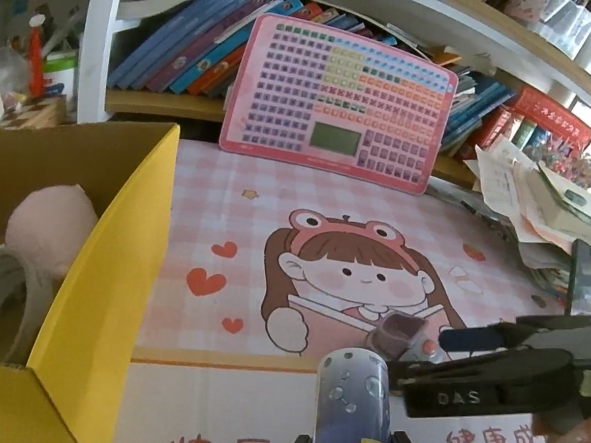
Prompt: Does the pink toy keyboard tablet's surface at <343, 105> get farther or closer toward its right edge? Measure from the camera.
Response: Farther.

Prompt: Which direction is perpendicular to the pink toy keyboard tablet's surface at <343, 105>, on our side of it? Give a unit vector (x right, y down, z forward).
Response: (0.13, 0.17, -0.98)

